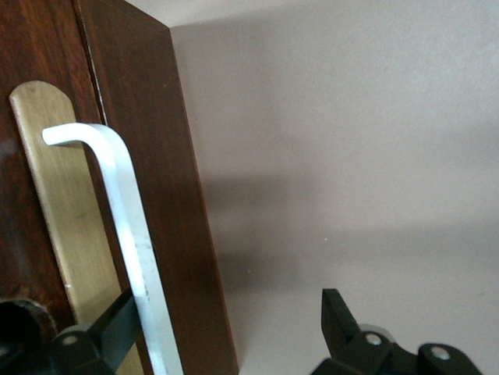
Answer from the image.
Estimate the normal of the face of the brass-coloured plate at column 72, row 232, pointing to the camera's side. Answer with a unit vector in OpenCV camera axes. [0.92, -0.16, -0.36]
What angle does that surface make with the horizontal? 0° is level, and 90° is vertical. 87°
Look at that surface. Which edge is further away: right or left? The right edge
